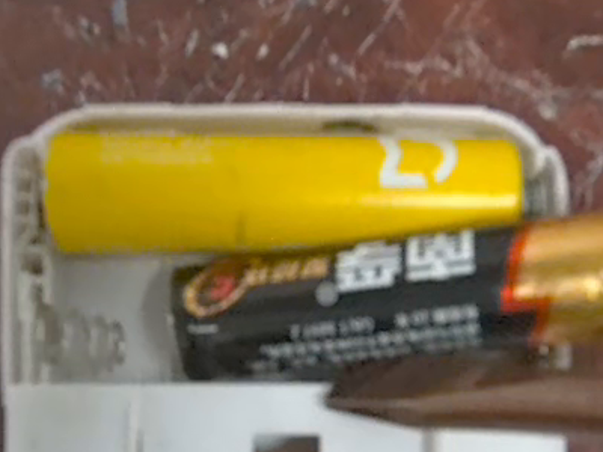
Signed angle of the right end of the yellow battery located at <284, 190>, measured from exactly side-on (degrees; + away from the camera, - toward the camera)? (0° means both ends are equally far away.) -6
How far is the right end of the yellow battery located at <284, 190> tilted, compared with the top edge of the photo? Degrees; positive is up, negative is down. 3
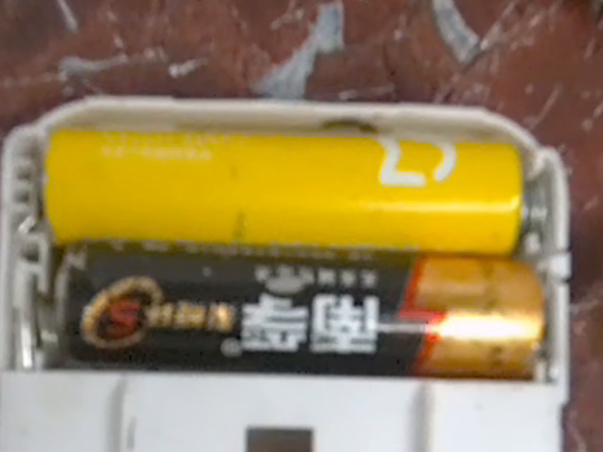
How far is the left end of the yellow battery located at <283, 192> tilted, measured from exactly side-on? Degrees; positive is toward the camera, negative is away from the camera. 0
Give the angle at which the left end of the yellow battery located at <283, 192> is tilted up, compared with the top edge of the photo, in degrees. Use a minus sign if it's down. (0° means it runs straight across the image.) 3
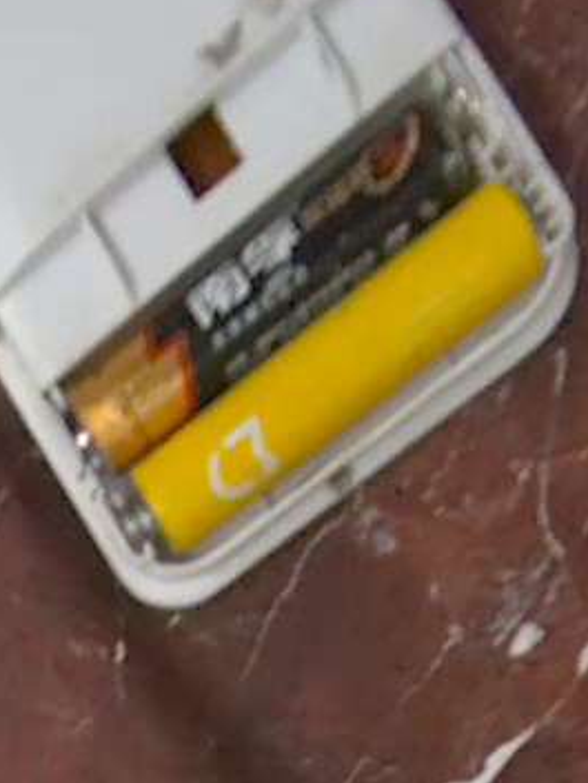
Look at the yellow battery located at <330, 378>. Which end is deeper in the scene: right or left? right
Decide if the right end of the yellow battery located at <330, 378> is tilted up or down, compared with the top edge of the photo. up
